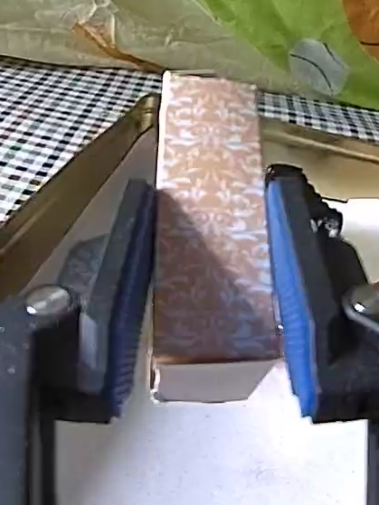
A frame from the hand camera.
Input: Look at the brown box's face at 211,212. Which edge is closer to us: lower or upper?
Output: The lower edge
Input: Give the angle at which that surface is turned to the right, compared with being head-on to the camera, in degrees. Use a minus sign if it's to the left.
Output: 7
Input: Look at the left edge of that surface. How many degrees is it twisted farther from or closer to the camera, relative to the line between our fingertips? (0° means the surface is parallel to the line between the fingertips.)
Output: 6 deg closer to the camera
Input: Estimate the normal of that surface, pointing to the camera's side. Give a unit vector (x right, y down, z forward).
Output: x=0.08, y=-0.44, z=-0.89
